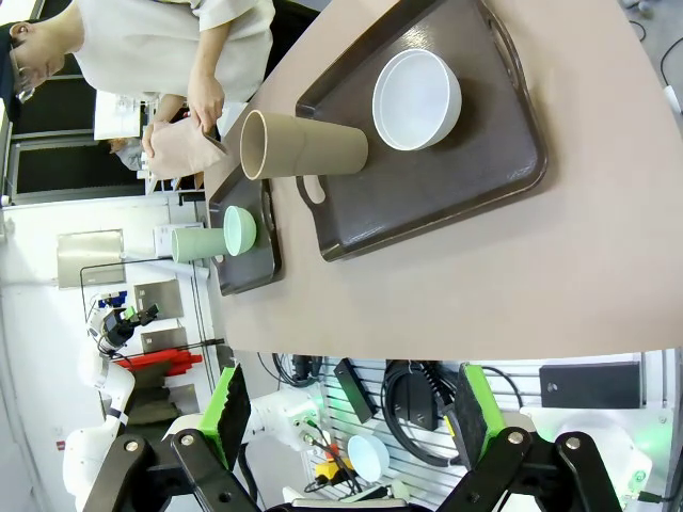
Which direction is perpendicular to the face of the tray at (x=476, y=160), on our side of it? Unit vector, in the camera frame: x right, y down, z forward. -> [-0.81, 0.10, -0.58]
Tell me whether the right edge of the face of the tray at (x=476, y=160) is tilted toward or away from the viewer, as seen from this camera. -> toward
